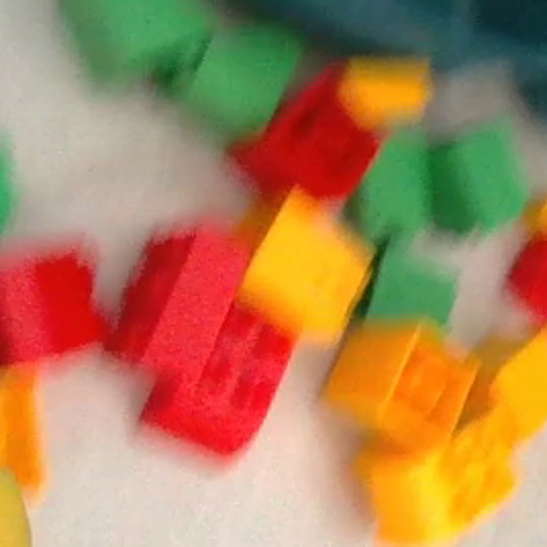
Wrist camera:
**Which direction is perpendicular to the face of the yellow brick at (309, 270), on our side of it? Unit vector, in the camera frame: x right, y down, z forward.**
(0.49, -0.08, -0.86)

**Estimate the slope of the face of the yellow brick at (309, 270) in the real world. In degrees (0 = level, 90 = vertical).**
1°

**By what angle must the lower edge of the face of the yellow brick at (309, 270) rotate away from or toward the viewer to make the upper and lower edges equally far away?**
turn it 6° away from the viewer

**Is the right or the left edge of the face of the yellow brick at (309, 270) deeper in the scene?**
the right edge

